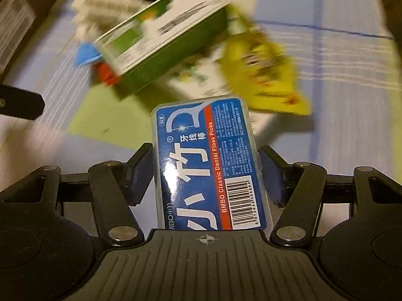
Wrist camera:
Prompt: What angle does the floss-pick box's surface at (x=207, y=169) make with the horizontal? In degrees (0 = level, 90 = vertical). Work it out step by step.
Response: Normal (right, down, forward): [-0.10, -0.32, -0.94]
Up: [-0.13, -0.40, -0.91]
Result: 5 degrees

